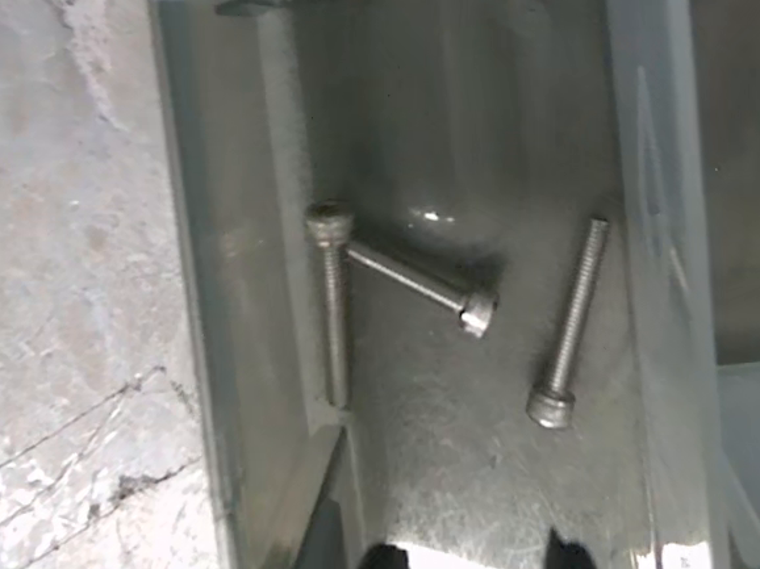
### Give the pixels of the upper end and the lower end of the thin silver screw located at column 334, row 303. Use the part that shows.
column 328, row 202 and column 341, row 408

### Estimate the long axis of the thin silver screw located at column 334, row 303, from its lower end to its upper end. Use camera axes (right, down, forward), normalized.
x=-0.06, y=-0.96, z=-0.29

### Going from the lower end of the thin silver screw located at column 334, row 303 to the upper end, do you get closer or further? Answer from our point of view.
closer

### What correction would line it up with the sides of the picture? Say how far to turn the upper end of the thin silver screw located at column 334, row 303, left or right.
turn it right by 4°

